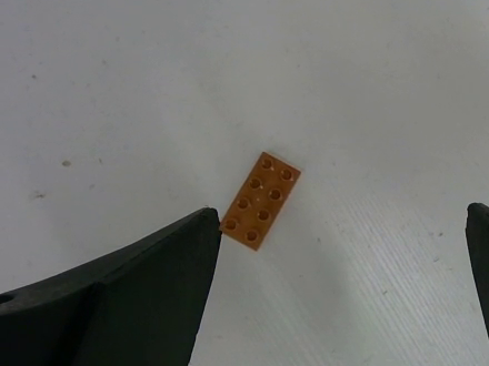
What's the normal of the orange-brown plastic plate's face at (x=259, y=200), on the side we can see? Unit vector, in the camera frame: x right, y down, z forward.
[-0.16, -0.18, -0.97]
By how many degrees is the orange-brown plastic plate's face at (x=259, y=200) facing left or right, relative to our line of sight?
7° left
